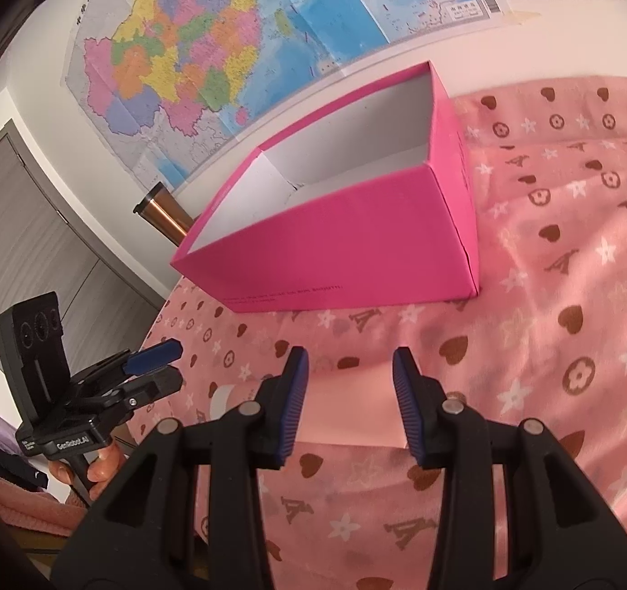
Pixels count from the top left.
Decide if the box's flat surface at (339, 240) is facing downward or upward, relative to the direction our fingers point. down
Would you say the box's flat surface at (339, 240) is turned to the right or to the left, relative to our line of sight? left
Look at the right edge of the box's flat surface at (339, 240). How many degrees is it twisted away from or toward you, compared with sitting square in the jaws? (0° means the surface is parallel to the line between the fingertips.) toward by 14 degrees
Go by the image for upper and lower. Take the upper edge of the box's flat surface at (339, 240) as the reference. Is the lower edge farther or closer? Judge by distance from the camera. farther
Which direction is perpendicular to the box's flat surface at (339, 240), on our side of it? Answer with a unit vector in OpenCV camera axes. [-0.31, 0.84, -0.44]
